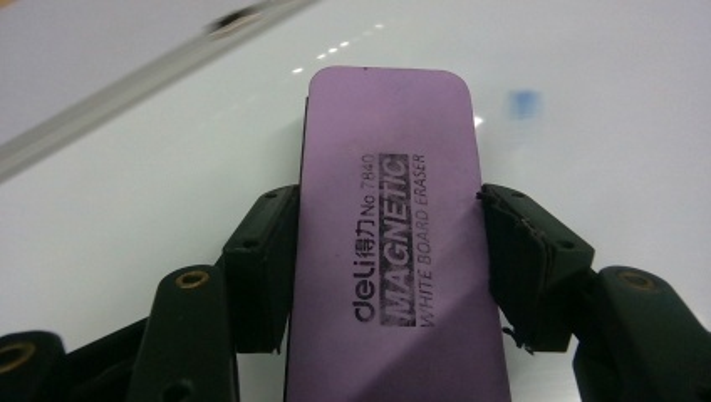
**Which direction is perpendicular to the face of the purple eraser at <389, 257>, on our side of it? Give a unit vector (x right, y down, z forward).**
x=0.02, y=-0.39, z=-0.92

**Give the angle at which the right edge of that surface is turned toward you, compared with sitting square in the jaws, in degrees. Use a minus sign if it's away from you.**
-1

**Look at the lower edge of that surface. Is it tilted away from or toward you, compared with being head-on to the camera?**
toward

